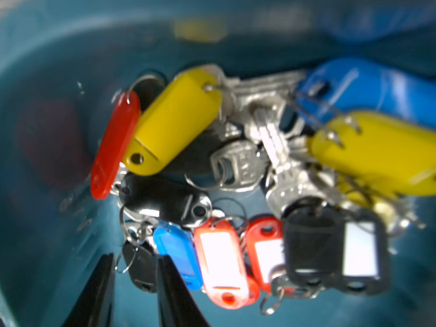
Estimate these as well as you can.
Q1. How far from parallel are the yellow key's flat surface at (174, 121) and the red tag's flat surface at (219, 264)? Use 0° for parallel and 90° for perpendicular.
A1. 9 degrees

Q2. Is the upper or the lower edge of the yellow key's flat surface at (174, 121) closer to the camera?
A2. upper

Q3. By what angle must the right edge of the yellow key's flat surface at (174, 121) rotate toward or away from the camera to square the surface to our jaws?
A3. turn it away from the camera by 6 degrees

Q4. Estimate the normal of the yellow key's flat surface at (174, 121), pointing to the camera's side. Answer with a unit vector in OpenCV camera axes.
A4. x=0.22, y=0.47, z=-0.85

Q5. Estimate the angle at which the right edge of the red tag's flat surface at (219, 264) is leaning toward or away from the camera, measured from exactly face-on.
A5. away by 5 degrees

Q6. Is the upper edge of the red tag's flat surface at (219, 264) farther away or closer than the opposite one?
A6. closer

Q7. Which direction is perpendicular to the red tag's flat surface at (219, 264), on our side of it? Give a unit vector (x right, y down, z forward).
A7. x=0.11, y=0.37, z=-0.92

